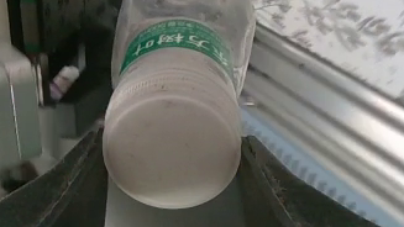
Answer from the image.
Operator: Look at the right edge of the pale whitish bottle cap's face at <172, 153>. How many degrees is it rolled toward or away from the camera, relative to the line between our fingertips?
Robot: 1° toward the camera
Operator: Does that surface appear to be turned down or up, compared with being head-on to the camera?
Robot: Down
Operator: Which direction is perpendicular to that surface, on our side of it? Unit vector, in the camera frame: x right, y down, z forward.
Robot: x=0.02, y=0.40, z=-0.92
